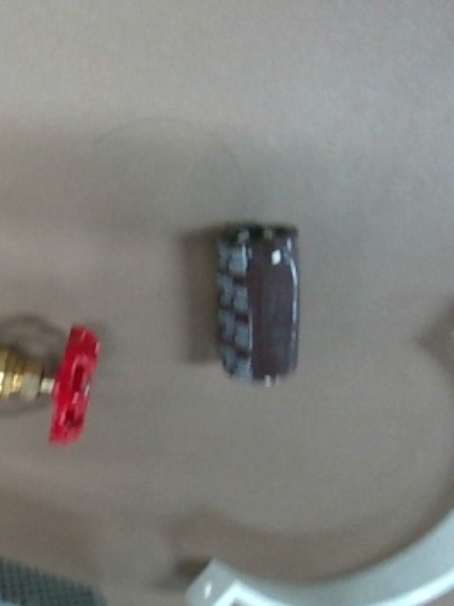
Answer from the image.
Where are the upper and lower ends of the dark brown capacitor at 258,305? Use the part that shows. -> 256,223 and 259,385
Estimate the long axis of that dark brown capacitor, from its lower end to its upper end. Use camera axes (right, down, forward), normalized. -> x=-0.06, y=-0.97, z=-0.24
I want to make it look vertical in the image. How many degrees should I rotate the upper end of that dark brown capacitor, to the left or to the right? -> turn it right by 1 degree
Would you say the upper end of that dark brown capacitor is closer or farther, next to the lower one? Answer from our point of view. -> closer
